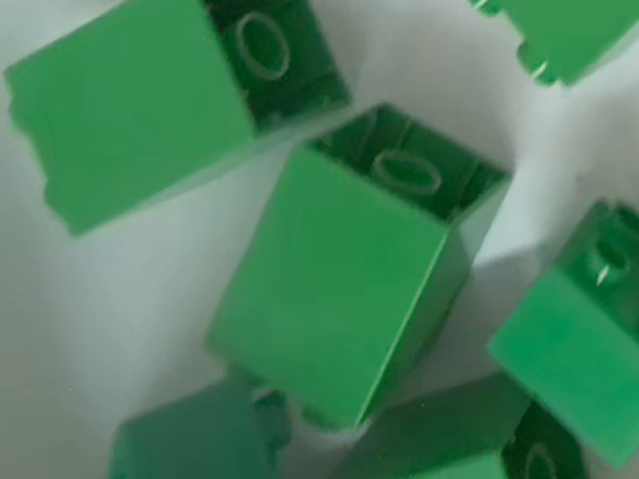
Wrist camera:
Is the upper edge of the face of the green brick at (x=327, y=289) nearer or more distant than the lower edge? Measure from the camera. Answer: nearer
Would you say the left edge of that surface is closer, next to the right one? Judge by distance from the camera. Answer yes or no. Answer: no
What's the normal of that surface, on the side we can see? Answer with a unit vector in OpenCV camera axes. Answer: [-0.44, 0.27, -0.86]
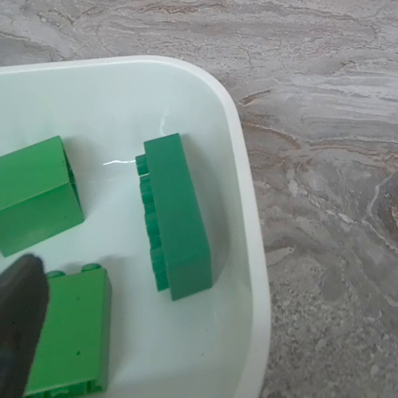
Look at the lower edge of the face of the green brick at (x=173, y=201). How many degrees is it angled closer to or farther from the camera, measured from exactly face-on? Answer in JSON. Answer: {"direction": "closer", "degrees": 31}
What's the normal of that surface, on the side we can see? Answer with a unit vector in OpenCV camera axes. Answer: [-0.10, -0.51, -0.85]
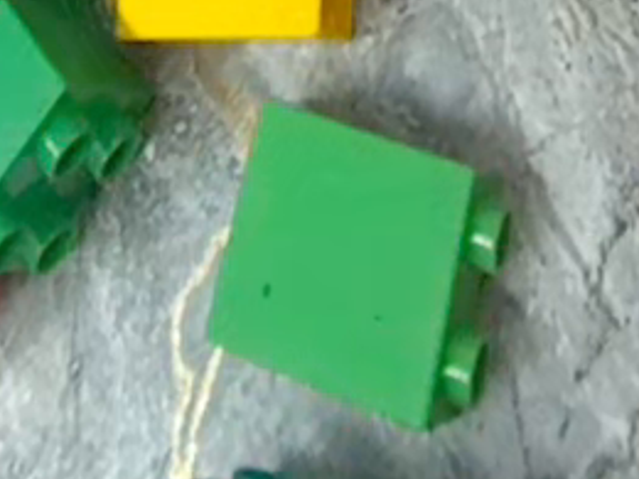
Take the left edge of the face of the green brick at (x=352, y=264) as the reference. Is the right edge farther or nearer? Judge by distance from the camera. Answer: nearer
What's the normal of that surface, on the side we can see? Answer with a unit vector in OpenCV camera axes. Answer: [-0.39, 0.00, -0.92]
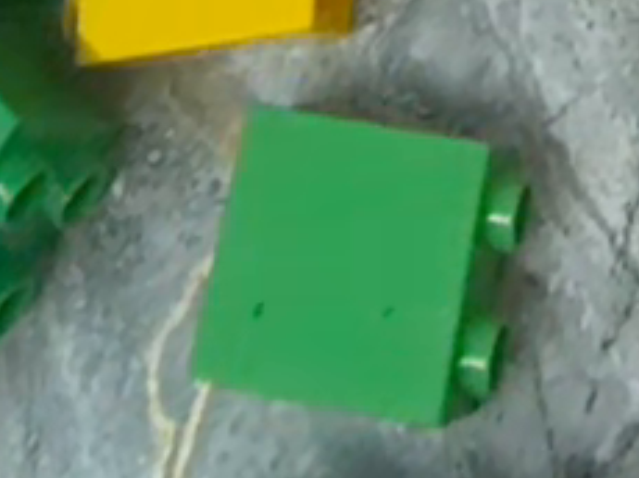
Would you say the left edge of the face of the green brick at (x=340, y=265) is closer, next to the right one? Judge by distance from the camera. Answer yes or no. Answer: no
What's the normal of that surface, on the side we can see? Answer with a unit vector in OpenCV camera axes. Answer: [-0.39, -0.02, -0.92]
